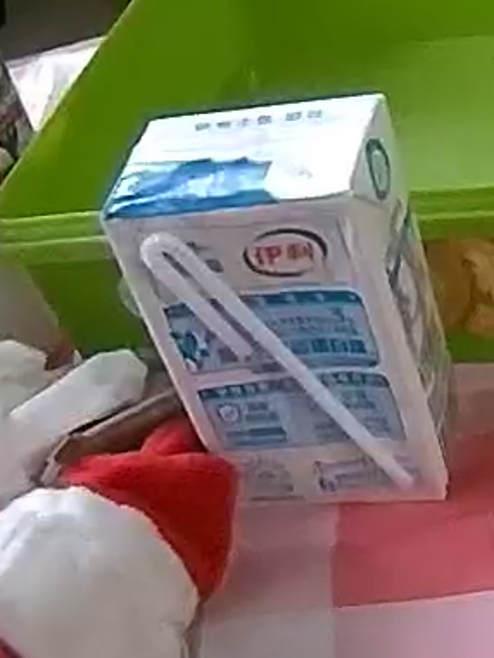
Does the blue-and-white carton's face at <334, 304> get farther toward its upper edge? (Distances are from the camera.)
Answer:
No
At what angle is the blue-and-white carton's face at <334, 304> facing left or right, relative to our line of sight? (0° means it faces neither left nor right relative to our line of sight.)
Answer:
Left by 12 deg
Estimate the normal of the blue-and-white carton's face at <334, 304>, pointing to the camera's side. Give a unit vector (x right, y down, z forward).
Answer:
[-0.20, 0.68, -0.70]
